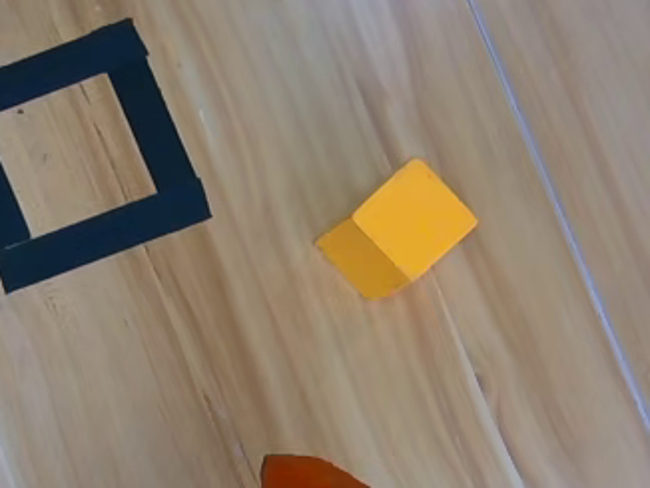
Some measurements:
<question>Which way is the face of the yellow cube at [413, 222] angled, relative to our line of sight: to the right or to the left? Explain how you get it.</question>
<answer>Normal (right, down, forward): (0.36, -0.27, -0.90)
Result: Right.</answer>
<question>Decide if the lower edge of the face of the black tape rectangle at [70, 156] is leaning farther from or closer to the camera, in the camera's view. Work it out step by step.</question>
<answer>Normal (right, down, forward): (0.37, -0.27, -0.89)
Result: Closer.</answer>
